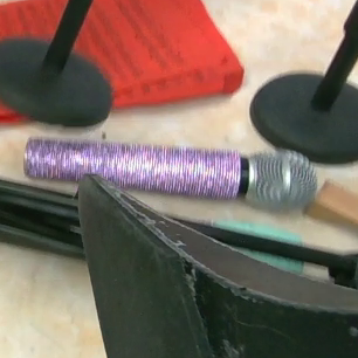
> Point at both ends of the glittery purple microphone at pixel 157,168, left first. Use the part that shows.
25,153 and 316,187
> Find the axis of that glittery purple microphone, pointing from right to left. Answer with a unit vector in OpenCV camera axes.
(-0.99, -0.11, -0.07)
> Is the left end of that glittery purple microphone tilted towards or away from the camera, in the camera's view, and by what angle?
2 deg towards the camera
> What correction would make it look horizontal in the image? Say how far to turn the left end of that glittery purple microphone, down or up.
turn it 7 deg down
